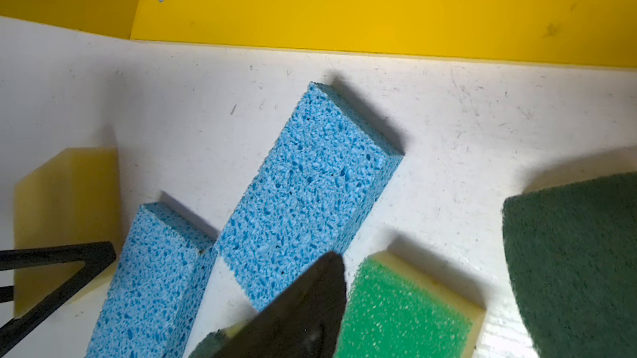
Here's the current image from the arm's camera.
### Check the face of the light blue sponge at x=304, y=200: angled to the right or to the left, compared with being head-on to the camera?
to the left

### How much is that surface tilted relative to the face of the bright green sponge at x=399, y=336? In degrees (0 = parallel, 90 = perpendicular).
1 deg

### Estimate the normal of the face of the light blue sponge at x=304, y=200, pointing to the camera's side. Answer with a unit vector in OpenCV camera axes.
x=-0.72, y=0.06, z=-0.69

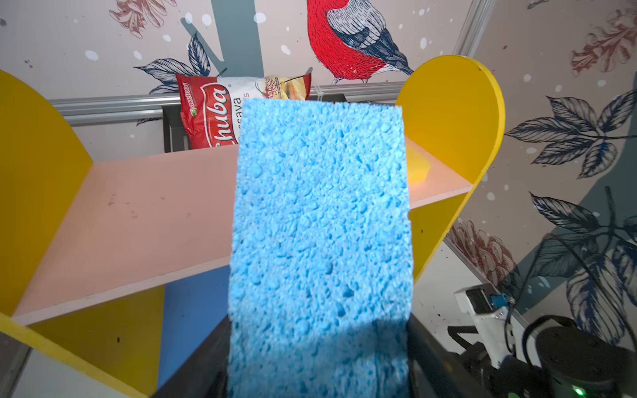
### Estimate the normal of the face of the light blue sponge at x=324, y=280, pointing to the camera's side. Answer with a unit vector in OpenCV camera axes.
x=0.06, y=-0.13, z=-0.99

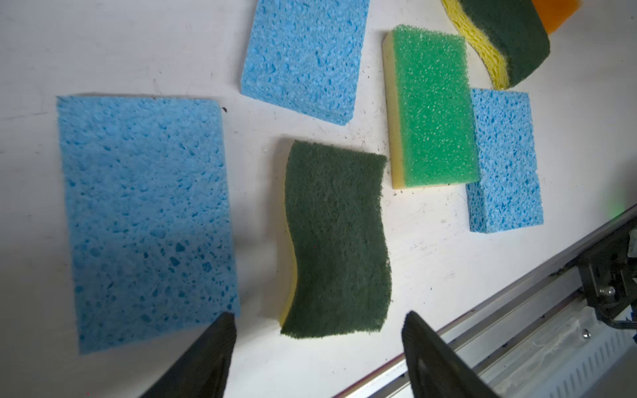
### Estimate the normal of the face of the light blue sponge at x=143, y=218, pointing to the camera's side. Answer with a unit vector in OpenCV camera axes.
x=0.31, y=-0.06, z=-0.95

